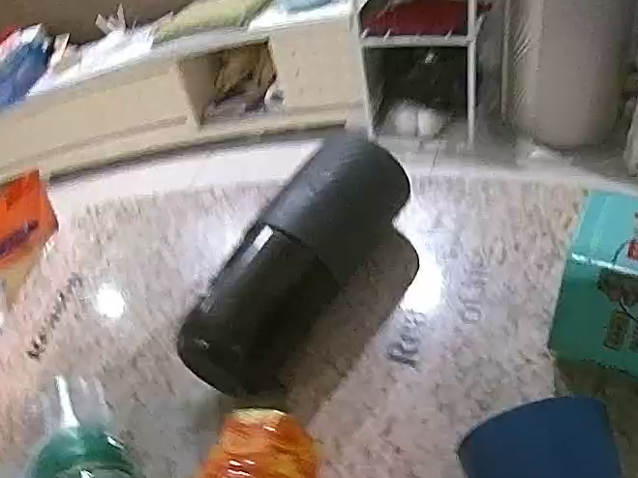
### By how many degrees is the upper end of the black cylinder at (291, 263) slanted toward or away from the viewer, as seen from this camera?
away from the viewer by 24 degrees

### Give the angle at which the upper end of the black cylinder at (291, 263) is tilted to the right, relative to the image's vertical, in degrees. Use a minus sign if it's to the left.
37

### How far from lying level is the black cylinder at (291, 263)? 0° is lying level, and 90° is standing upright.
6 degrees

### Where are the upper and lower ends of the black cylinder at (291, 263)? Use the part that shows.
(385, 150) and (207, 383)

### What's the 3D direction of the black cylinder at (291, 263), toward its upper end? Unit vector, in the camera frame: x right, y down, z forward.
[0.54, -0.71, 0.44]

